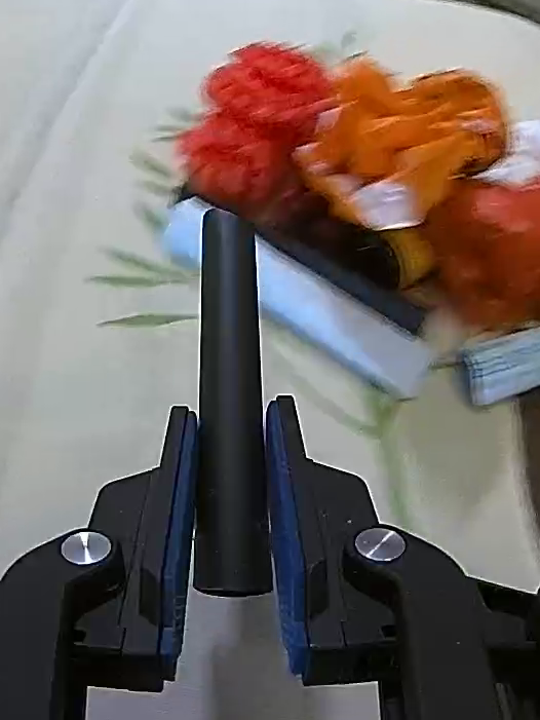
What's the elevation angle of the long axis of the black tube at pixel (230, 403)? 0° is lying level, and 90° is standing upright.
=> 5 degrees
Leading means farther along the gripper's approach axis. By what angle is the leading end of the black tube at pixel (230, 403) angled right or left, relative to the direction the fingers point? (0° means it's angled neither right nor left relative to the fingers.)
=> left by 1 degree
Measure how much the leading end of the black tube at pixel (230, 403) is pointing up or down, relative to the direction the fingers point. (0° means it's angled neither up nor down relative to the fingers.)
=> up by 35 degrees
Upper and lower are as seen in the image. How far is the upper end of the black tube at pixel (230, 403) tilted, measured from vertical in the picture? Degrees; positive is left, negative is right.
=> 1
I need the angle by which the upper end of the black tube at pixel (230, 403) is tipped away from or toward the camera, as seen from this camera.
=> away from the camera by 30 degrees
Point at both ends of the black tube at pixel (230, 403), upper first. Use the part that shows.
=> (227, 209) and (233, 596)
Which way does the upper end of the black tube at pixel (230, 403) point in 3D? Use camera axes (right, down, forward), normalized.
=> (-0.05, -0.86, 0.52)
